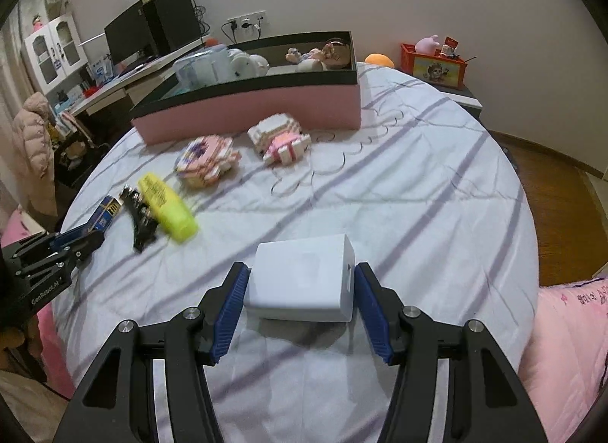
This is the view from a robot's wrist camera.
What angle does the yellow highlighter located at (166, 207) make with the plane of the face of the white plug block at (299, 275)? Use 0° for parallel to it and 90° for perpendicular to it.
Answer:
11 degrees
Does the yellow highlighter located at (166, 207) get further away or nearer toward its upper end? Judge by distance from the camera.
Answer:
further away
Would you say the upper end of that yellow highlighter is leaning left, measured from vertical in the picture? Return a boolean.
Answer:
true
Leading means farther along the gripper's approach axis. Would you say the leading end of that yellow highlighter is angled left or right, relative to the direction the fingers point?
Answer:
left
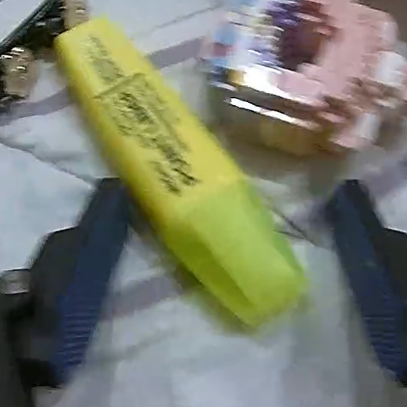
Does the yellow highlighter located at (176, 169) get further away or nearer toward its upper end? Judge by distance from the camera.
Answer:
further away
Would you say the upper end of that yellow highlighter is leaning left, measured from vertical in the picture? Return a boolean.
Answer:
true
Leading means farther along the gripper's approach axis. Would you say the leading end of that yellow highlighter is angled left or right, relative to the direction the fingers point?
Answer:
left
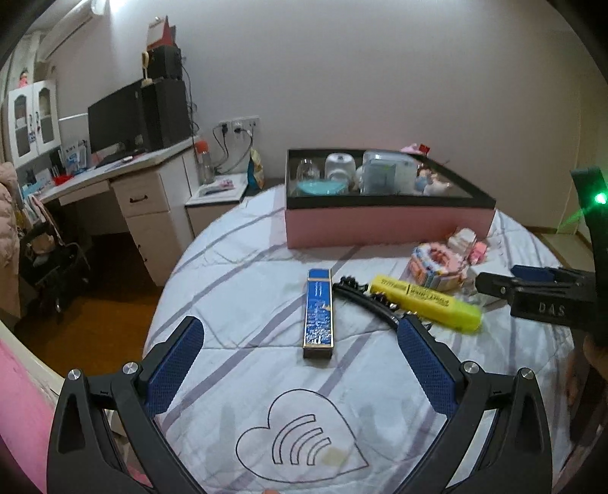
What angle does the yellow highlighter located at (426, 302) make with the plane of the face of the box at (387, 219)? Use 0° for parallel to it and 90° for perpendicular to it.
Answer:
37 degrees
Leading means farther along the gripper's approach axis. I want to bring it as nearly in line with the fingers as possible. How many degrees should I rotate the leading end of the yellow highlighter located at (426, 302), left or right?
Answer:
turn it right by 56 degrees
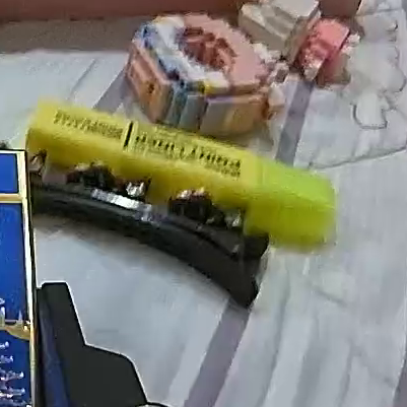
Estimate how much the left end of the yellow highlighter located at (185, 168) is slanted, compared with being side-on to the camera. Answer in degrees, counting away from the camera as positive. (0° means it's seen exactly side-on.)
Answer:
-5
